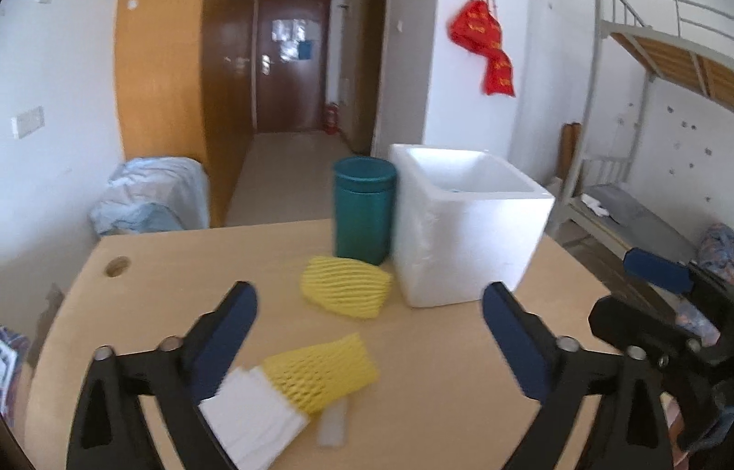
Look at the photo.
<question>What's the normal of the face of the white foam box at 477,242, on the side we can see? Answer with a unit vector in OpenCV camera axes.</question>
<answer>[0.12, 0.57, -0.81]</answer>
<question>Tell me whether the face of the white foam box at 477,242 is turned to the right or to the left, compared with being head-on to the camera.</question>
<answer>To the right.</answer>
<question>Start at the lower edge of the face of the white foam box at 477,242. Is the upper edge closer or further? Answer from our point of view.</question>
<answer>Closer.</answer>
